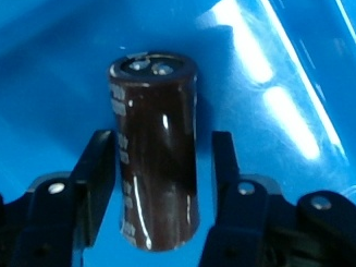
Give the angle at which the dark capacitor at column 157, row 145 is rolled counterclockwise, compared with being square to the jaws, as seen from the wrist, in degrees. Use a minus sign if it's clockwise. 1
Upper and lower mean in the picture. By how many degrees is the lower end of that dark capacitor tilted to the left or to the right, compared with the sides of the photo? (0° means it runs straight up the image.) 3 deg right
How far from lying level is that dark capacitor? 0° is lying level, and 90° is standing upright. 0 deg
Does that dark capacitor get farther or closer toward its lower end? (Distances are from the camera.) Farther
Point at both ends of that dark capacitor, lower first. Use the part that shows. column 163, row 251 and column 152, row 51
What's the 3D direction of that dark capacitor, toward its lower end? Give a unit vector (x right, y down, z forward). (0.04, 0.88, 0.47)
